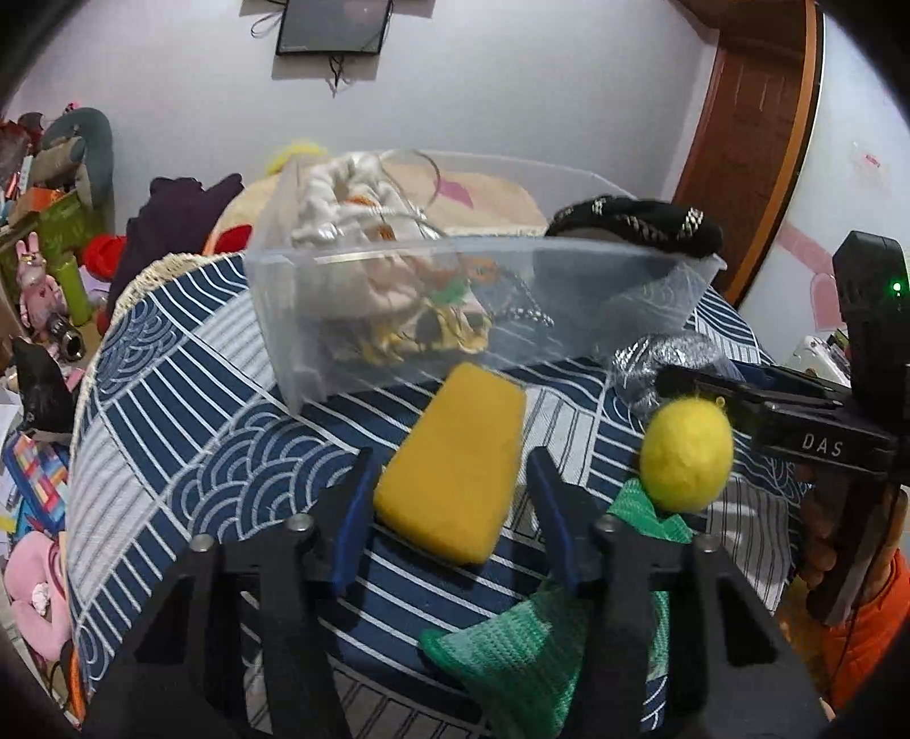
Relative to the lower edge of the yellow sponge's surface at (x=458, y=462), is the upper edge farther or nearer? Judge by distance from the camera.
Farther.

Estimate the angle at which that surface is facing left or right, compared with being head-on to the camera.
Right by 10°.

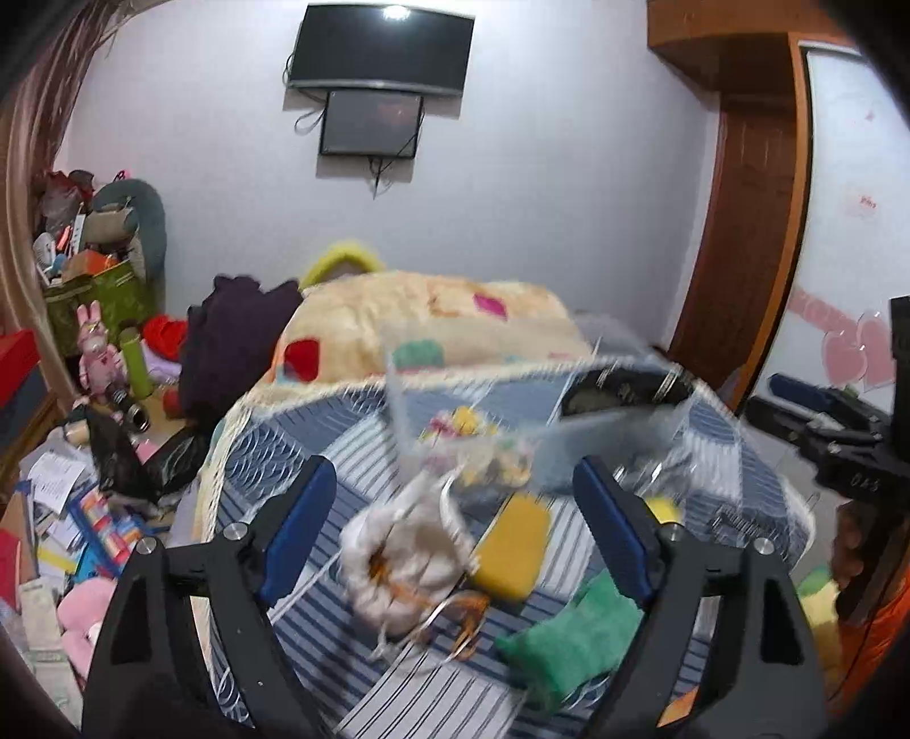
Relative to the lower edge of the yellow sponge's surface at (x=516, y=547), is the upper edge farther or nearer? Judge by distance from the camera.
Farther.

